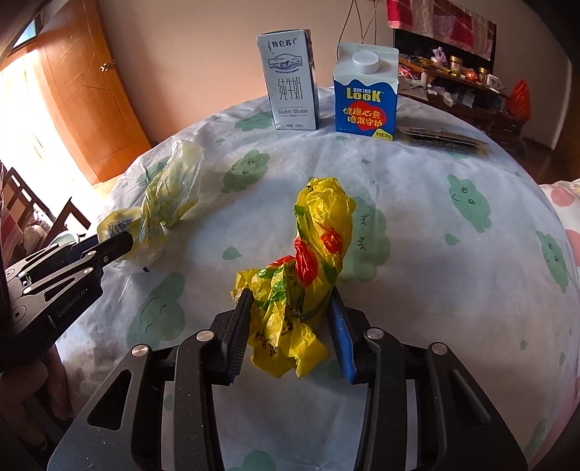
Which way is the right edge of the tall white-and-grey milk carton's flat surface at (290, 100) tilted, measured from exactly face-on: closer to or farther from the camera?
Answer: Closer.
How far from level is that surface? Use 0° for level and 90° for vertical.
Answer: 89 deg.
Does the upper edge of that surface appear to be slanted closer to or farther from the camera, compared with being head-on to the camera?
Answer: Closer.
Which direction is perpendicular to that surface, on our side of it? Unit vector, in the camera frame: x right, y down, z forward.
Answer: [-0.23, 0.78, -0.58]
